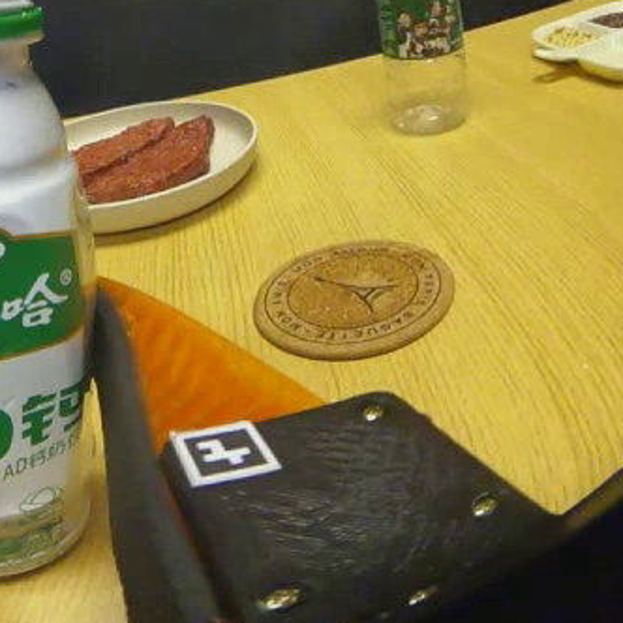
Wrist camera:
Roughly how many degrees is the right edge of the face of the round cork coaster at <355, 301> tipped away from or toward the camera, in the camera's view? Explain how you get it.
Normal (right, down, forward): (-0.04, -0.72, -0.69)
Result: Toward by 1 degree.

